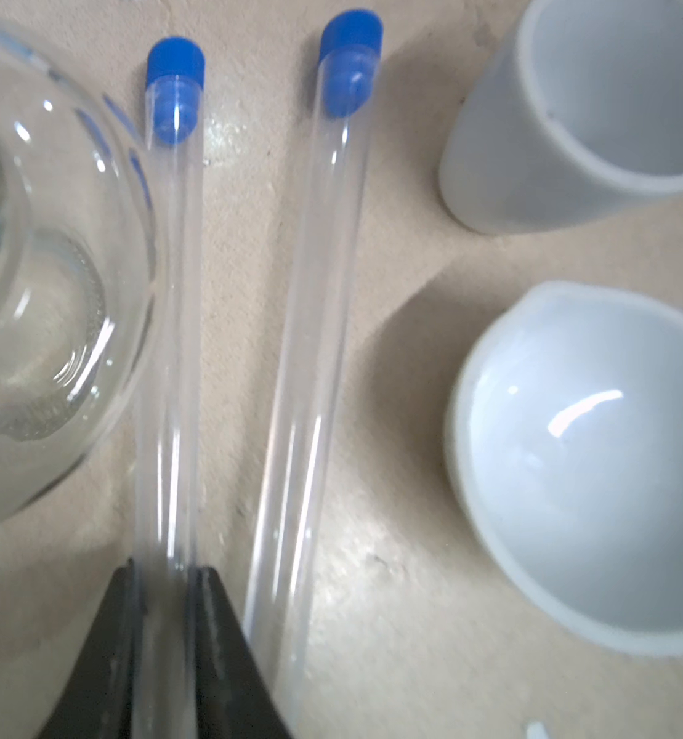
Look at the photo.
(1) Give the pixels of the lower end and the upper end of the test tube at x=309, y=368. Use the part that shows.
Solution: x=260, y=712 and x=358, y=9
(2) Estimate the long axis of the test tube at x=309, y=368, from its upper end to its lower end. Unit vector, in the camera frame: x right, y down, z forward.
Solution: [-0.13, 0.98, -0.15]
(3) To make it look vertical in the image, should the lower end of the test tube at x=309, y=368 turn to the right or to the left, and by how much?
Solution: turn it 8° to the right
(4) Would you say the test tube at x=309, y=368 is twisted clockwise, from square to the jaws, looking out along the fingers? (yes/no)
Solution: yes
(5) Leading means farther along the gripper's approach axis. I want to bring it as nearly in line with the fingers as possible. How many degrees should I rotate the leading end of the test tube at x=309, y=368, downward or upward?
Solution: turn it 57° downward
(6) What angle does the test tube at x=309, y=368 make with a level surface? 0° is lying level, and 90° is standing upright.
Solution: 2°
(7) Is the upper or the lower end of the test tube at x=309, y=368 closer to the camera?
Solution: the lower end
